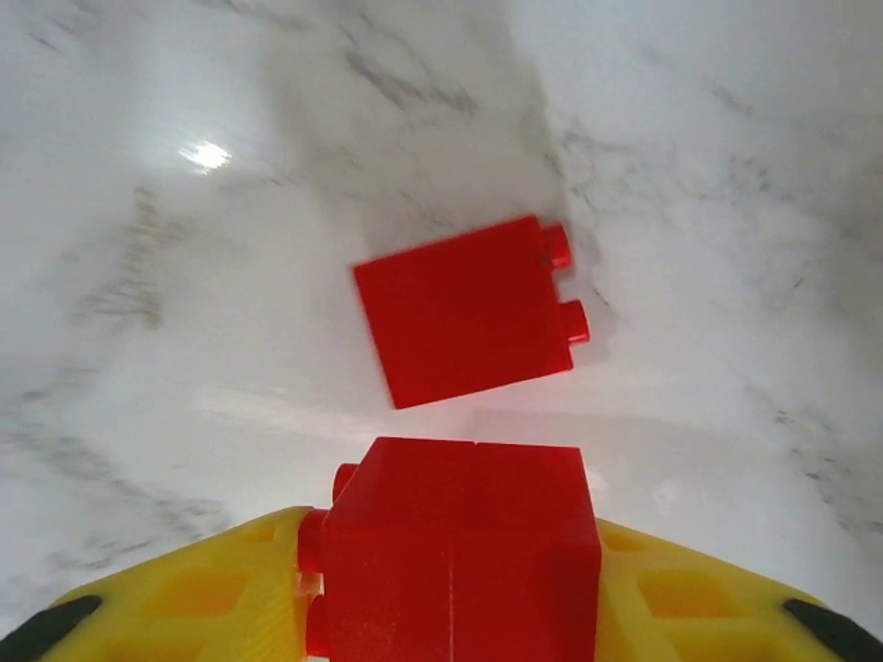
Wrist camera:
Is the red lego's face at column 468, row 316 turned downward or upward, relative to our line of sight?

downward

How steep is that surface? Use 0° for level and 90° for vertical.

1°

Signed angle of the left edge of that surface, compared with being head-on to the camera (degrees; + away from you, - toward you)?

7

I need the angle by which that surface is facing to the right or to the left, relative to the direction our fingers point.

to the left by 9°

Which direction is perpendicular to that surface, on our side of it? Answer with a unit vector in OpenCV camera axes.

[-0.16, 0.21, -0.96]

